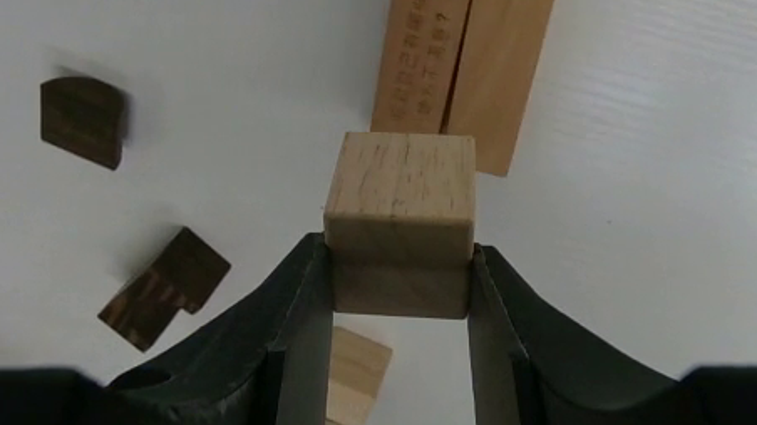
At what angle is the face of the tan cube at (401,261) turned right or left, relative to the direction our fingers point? 5° left
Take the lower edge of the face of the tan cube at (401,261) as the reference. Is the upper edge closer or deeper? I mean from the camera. closer
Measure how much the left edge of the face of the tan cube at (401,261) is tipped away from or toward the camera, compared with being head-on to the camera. 6° away from the camera
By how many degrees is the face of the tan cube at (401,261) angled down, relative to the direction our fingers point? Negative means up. -14
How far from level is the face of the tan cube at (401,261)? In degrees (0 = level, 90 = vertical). 11°
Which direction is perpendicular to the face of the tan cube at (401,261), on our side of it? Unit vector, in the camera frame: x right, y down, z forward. x=-0.11, y=0.65, z=-0.76
